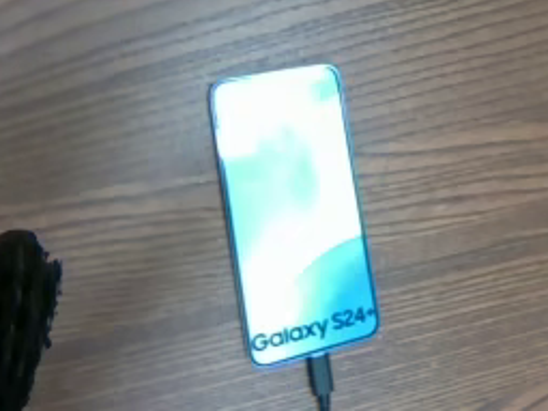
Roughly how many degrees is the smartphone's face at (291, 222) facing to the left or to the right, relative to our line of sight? right by 10 degrees
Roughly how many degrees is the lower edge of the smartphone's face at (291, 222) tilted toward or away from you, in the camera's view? away by 6 degrees
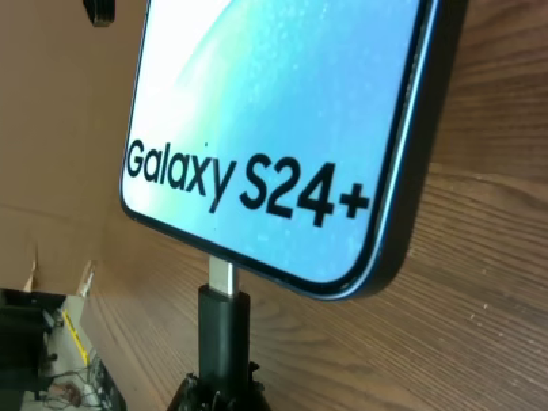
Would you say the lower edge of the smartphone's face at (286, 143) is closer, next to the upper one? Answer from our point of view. yes
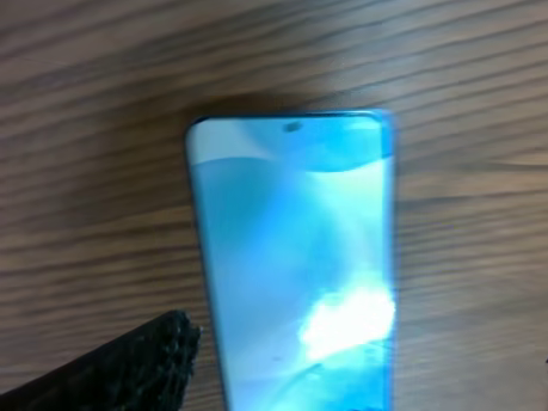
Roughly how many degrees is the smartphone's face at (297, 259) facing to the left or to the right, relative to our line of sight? left by 2 degrees
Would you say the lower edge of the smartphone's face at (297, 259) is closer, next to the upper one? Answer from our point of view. no
